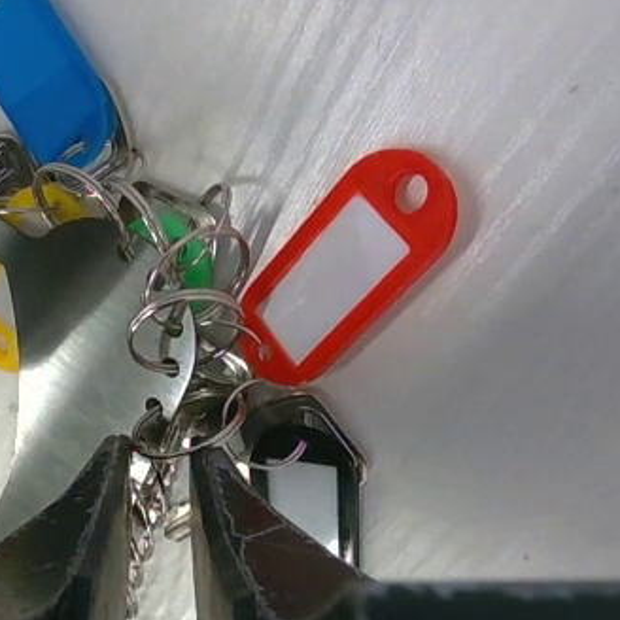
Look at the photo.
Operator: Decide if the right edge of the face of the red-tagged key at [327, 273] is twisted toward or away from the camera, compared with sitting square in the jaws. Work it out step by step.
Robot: Normal (right, down, forward): x=-0.25, y=0.30, z=-0.92
Line between the fingertips: x=0.98, y=0.01, z=0.19
Result: toward
